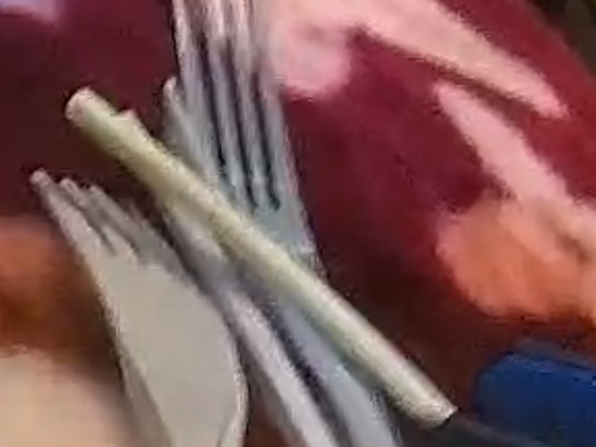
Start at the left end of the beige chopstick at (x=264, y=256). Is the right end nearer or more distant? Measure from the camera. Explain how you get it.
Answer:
Ends: right (x=445, y=425); left (x=70, y=99)
Axis, left to right (right, down, forward): (0.78, 0.60, -0.19)
Result: nearer
